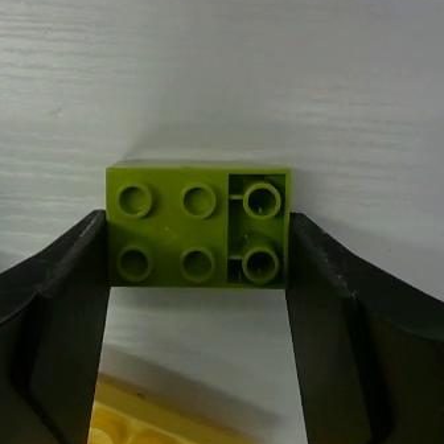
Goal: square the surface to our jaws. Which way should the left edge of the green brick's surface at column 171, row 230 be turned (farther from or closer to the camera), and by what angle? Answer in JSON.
{"turn": "closer", "degrees": 3}
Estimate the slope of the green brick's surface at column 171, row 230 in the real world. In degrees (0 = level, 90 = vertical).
2 degrees
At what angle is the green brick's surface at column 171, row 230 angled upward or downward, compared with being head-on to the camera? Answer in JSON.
{"direction": "down", "degrees": 11}
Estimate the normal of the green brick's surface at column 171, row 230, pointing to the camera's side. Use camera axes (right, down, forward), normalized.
x=-0.02, y=0.18, z=-0.98
